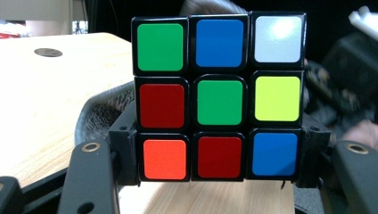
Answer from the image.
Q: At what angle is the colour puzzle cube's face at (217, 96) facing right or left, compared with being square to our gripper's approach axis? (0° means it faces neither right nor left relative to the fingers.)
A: 4 degrees left
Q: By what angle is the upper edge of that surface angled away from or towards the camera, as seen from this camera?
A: 7 degrees towards the camera
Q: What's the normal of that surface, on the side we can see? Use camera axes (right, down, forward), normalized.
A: x=-0.07, y=0.17, z=-0.98
